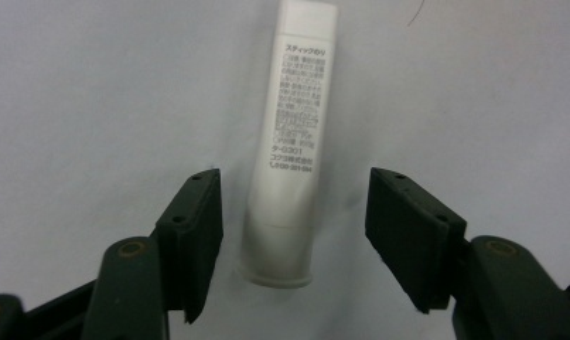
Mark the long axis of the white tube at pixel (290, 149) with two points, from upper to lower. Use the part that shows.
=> (314, 2) and (267, 286)
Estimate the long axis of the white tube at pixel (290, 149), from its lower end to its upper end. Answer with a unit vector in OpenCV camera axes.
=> (0.16, -0.99, -0.01)
